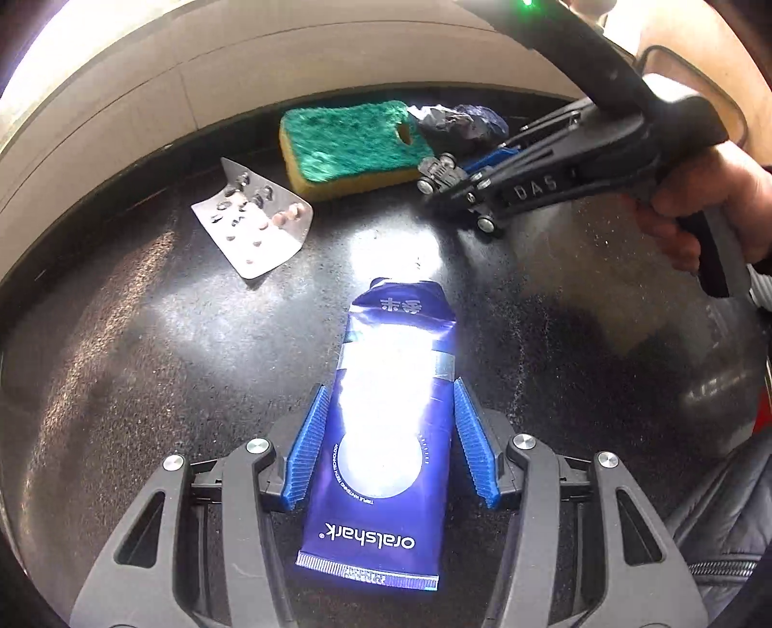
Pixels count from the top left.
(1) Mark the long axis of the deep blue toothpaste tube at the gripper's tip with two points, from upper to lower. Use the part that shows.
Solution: x=403, y=278 and x=368, y=585
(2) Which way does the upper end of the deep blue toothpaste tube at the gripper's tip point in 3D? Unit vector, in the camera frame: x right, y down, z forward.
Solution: [0.11, -0.79, 0.61]
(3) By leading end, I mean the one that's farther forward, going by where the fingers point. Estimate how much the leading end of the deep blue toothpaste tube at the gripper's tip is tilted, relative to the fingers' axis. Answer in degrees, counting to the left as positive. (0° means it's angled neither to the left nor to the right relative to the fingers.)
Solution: -8
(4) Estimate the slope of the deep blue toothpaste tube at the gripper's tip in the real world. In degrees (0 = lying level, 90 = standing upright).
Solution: 10 deg.
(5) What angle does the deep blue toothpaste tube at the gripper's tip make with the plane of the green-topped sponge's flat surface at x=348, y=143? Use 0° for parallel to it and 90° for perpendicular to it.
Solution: 30 deg.
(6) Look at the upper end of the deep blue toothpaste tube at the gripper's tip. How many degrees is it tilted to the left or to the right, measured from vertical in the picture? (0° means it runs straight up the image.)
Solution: 7 deg to the right.
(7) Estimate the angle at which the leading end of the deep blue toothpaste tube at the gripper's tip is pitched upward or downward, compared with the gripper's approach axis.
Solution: 37 deg upward.
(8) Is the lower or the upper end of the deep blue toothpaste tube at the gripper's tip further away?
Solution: The upper end.
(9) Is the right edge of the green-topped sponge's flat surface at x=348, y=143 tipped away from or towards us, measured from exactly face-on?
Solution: Away from us.
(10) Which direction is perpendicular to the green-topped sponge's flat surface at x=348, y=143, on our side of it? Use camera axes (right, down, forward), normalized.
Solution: [0.31, -0.05, -0.95]
